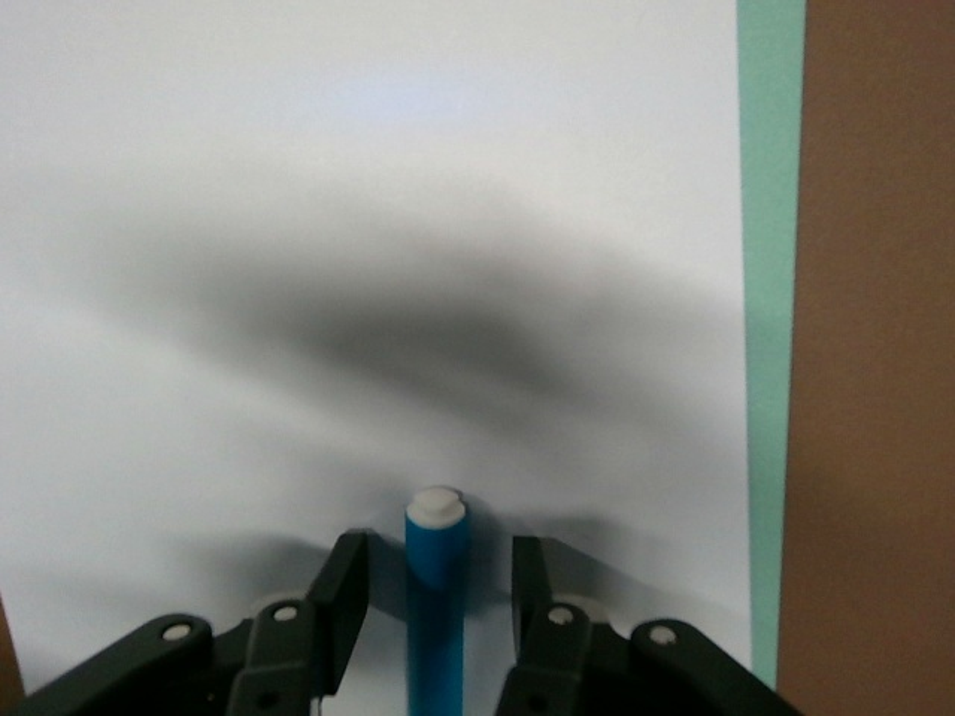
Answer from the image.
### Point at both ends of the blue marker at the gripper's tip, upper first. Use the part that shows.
(x=440, y=486) and (x=433, y=715)

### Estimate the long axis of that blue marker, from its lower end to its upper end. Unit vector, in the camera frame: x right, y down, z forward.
x=0.04, y=-0.98, z=-0.19

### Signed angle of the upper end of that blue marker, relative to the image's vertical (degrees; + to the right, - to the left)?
2

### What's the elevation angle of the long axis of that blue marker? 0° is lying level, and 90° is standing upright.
0°

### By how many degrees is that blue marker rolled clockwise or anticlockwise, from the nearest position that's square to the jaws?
3° clockwise

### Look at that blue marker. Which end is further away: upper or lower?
Lower

